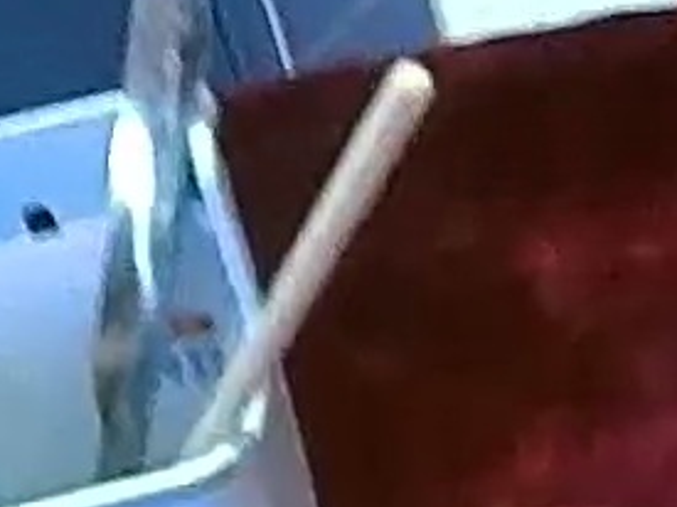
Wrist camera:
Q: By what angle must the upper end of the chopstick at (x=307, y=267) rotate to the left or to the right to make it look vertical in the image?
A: Turn it 29° left
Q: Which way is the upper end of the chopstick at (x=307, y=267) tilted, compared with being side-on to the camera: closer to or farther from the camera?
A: Closer
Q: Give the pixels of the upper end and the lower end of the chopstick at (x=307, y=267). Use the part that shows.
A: (x=421, y=64) and (x=191, y=471)
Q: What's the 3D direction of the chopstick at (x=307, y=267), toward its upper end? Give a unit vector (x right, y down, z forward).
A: [0.34, -0.57, -0.74]
